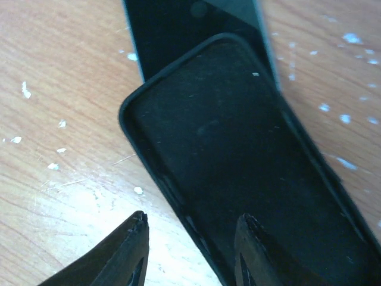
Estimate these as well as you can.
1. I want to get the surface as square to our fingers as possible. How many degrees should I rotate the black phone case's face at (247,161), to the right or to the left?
turn it to the right by 7 deg
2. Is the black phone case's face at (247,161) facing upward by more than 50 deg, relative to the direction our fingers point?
no
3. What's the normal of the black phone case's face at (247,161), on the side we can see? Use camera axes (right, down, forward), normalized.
(-0.13, 0.05, -0.99)
